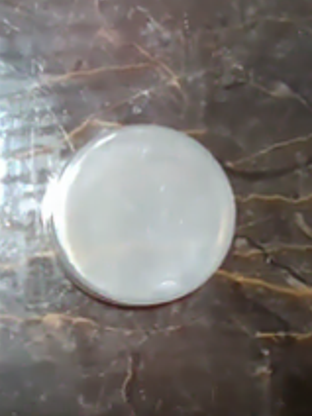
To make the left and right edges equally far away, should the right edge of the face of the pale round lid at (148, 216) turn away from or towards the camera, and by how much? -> Turn it 10 deg towards the camera.
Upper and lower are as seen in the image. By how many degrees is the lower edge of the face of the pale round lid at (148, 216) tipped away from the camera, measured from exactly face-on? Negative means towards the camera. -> -3
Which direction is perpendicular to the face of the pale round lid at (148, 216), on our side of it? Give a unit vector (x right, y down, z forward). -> x=0.18, y=-0.06, z=-0.98
